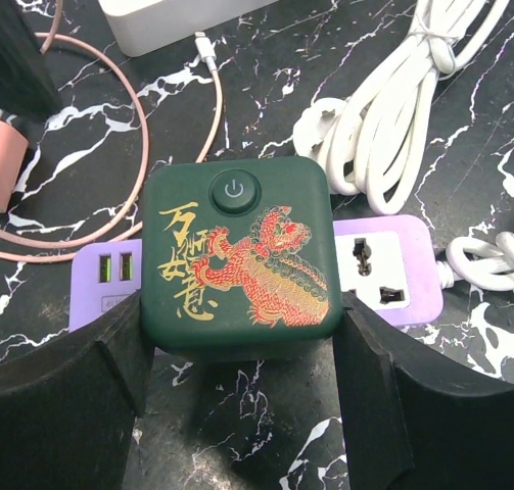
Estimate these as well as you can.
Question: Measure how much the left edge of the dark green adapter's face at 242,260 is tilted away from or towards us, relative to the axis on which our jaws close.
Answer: 1 degree away from us.

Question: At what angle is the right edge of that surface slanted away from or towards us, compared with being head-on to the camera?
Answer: 4 degrees towards us.

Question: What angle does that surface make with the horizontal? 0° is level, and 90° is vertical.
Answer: 2 degrees.

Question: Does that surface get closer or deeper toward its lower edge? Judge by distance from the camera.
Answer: Closer.

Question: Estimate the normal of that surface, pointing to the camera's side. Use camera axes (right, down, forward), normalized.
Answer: [-0.03, -0.33, -0.94]

